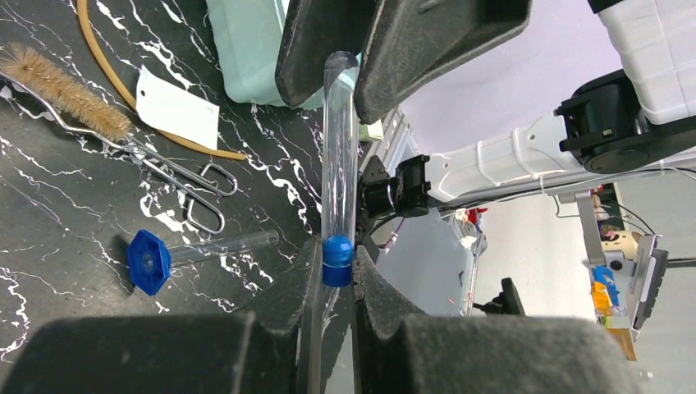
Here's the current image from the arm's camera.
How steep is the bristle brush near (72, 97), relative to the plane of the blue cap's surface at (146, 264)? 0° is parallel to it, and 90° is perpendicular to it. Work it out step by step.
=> Ends: right (127, 135); left (2, 51)
Axis, left to right (right, down, forward): (0.48, 0.50, 0.72)
Other normal: (-0.42, 0.03, -0.91)
Result: 57°
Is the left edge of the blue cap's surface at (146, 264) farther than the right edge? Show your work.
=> Normal (right, down, forward): (-0.42, 0.03, -0.91)
Result: Yep
